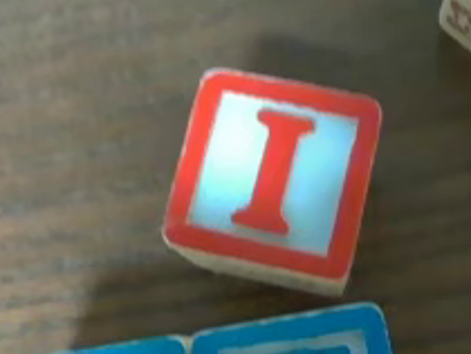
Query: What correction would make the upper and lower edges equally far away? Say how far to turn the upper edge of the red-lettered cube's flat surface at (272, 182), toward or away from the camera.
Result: Turn it 14° toward the camera.
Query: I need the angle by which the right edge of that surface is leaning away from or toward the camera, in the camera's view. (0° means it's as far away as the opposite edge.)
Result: 4° toward.
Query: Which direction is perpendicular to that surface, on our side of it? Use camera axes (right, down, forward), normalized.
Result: (-0.11, -0.24, -0.96)
